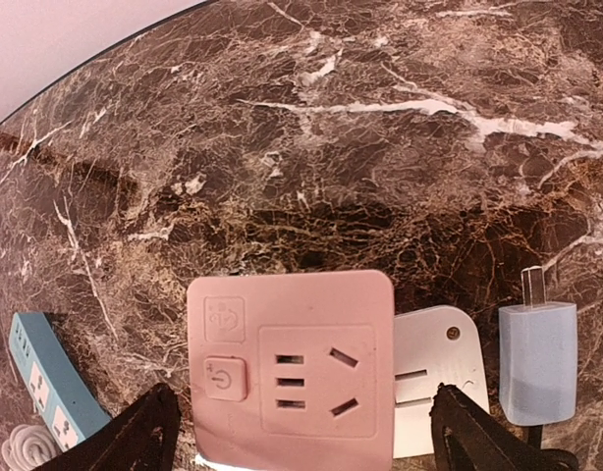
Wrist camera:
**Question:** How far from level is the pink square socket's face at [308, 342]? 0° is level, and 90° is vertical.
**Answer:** 8 degrees

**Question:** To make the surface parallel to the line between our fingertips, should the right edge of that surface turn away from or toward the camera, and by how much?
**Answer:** turn it away from the camera by 12 degrees

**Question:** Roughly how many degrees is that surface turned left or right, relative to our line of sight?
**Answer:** left by 12 degrees

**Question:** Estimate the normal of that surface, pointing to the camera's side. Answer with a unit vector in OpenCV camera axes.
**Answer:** [-0.23, -0.18, -0.96]

